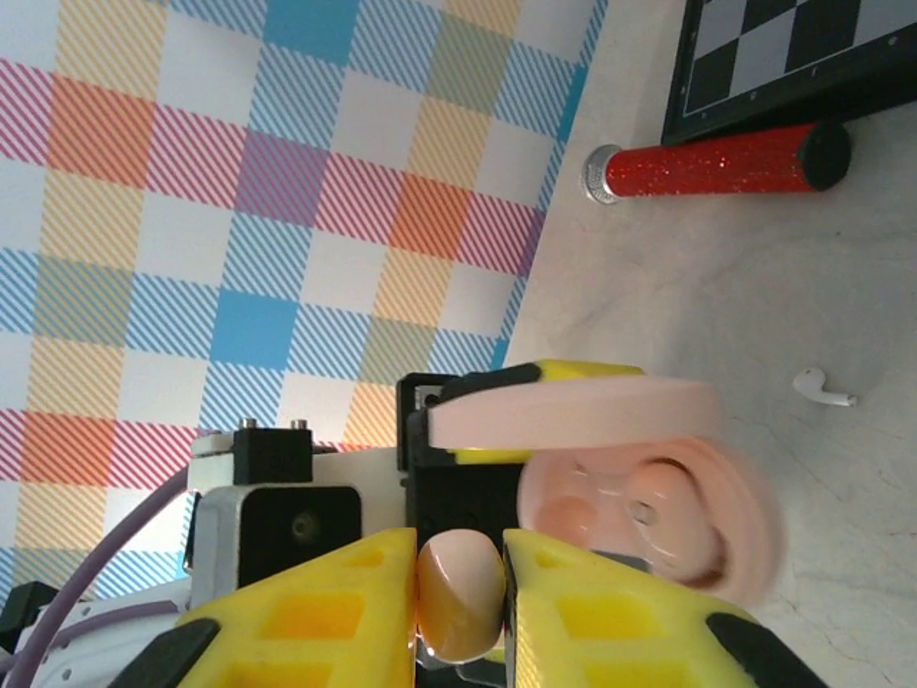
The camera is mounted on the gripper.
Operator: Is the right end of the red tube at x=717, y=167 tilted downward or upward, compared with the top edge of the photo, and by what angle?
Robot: upward by 5 degrees
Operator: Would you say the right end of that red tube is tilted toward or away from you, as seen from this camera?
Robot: toward me
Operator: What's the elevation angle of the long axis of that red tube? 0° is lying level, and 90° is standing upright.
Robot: 2 degrees
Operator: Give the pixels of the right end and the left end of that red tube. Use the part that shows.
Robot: x=850, y=154 and x=605, y=177
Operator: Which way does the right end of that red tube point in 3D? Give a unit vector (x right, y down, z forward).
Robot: (0.37, 0.21, -0.91)
